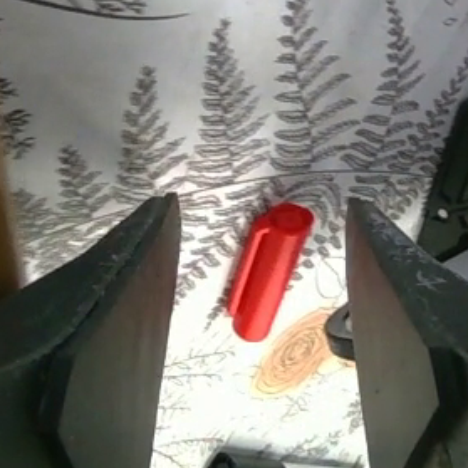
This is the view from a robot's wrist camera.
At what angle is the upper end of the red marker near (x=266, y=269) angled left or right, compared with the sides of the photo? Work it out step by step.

Ends: upper (x=289, y=202); lower (x=242, y=338)
Result: right by 19 deg

